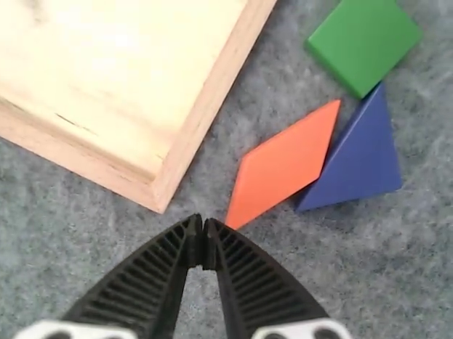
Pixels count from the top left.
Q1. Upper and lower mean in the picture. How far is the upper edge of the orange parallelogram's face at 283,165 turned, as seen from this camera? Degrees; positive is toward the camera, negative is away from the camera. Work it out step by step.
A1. Normal (right, down, forward): [0.12, 0.14, -0.98]
Result: 8

